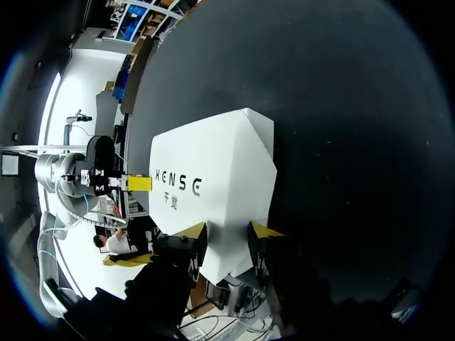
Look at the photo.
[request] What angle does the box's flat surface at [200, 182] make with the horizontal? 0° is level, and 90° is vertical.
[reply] 2 degrees
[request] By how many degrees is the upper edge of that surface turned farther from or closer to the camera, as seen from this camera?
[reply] 0 degrees
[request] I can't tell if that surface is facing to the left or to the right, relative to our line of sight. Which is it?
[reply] left
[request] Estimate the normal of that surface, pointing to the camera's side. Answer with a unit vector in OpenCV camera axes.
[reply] [-0.69, -0.05, -0.72]
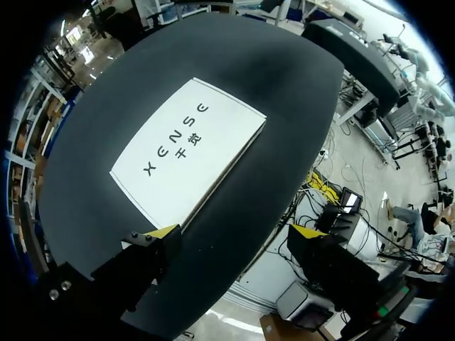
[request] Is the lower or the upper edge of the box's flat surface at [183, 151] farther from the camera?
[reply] upper
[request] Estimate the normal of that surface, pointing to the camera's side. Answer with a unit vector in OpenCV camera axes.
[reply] [0.00, -0.24, -0.97]
